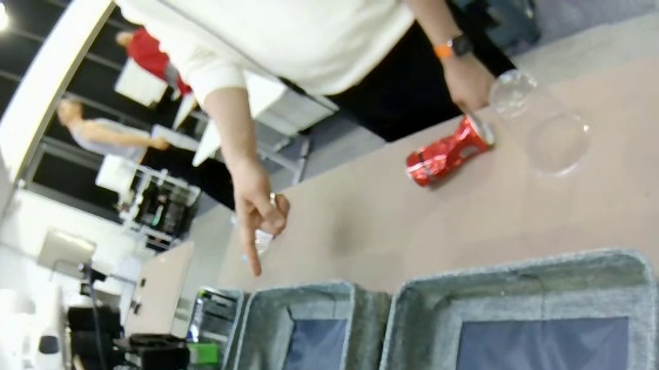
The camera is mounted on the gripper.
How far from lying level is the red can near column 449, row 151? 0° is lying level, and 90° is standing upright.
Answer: 2 deg
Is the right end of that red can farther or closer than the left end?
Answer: closer
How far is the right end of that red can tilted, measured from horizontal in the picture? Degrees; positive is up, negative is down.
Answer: 34
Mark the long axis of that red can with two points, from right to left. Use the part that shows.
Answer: column 489, row 125 and column 410, row 177
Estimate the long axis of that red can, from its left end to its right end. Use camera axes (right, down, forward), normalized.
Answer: x=0.66, y=-0.52, z=-0.54
